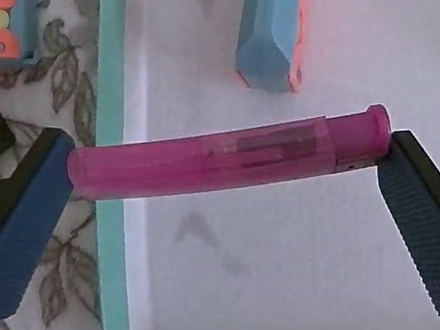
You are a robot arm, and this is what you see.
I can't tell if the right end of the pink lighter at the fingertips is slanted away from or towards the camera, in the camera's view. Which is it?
Towards the camera
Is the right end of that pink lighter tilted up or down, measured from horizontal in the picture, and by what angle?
8 degrees up
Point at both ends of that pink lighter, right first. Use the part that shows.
<391, 131> and <68, 178>
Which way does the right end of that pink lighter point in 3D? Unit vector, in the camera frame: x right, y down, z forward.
(0.98, -0.14, -0.15)
